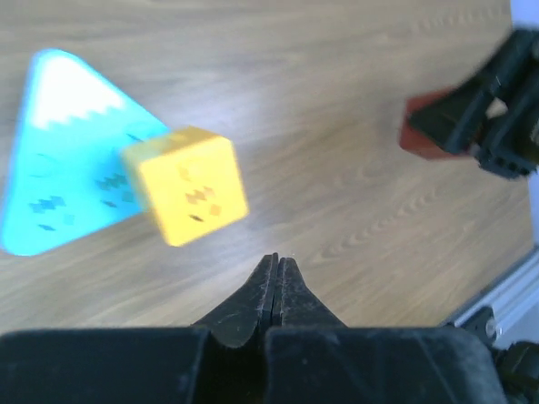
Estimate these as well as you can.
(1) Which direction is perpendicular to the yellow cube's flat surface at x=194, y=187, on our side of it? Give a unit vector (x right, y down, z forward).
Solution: (0.52, 0.27, -0.81)
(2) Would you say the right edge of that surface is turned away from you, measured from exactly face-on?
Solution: Yes
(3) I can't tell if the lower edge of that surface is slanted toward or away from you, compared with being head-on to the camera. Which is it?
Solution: Away
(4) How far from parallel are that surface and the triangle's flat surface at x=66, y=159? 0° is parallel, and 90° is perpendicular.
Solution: 4°
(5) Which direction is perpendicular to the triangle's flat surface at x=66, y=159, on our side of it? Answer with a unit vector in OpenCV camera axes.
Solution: (0.51, 0.22, -0.83)
